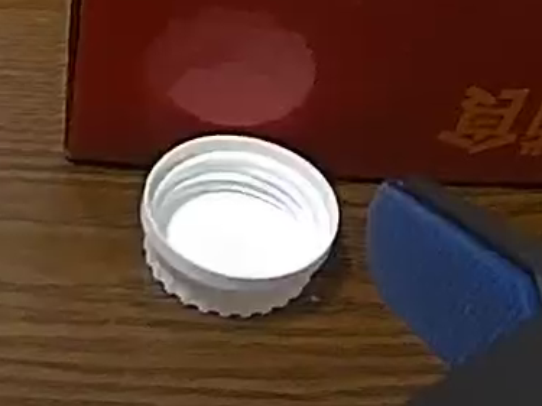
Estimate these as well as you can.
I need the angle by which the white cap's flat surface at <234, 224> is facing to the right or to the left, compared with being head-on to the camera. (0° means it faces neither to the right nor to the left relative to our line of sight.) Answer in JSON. {"direction": "right", "degrees": 6}
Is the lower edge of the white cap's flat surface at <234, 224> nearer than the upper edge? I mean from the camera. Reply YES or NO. YES
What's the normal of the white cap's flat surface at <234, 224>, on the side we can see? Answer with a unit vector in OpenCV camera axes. [0.10, -0.63, -0.77]
